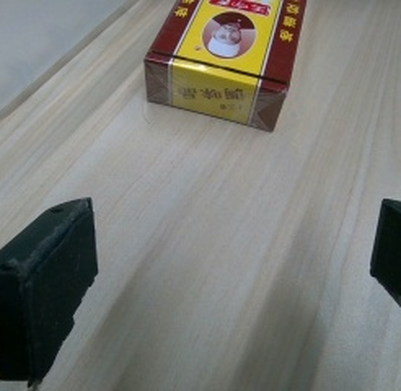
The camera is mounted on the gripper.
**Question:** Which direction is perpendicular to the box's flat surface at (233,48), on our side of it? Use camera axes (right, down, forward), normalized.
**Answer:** [0.06, -0.48, -0.88]

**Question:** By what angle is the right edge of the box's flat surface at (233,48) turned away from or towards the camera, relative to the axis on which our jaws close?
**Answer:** 4 deg away

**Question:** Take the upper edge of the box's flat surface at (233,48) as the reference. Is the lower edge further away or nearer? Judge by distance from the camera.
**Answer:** Nearer

